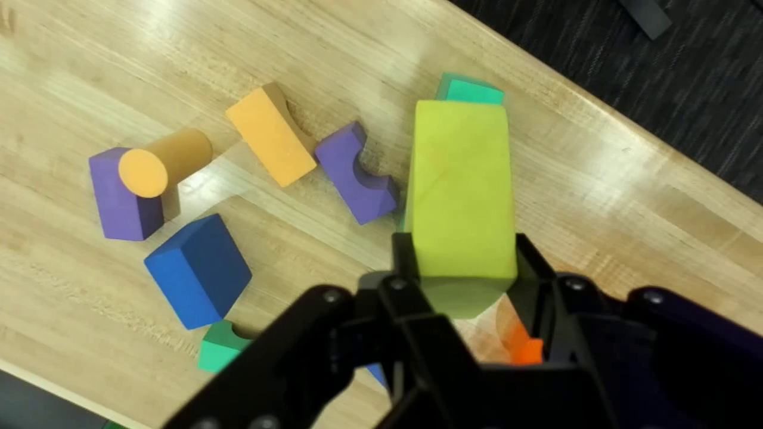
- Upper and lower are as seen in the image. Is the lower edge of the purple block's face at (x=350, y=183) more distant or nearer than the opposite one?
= More distant
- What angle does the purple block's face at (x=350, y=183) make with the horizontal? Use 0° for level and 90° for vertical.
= 1 degree
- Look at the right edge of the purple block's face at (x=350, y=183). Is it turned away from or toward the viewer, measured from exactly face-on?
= Toward the viewer
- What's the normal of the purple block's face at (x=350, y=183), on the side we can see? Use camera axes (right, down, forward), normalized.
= [-0.08, 0.36, -0.93]
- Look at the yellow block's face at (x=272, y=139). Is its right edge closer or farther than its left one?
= Closer
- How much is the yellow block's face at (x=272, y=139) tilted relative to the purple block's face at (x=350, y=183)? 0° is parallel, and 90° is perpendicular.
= 2 degrees
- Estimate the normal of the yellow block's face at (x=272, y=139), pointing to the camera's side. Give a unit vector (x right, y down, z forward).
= [-0.08, 0.34, -0.94]
